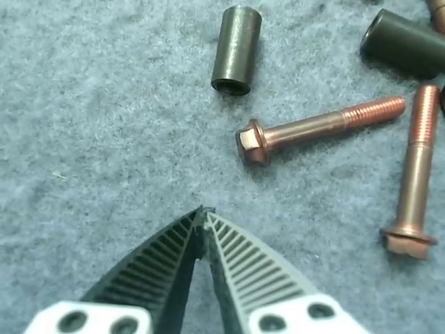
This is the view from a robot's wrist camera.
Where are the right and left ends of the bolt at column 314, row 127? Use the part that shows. column 405, row 104 and column 238, row 148
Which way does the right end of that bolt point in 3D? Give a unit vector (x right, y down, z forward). (0.96, -0.26, 0.13)
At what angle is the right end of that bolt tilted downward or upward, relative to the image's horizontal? Upward by 15 degrees
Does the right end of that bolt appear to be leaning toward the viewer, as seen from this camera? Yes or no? No
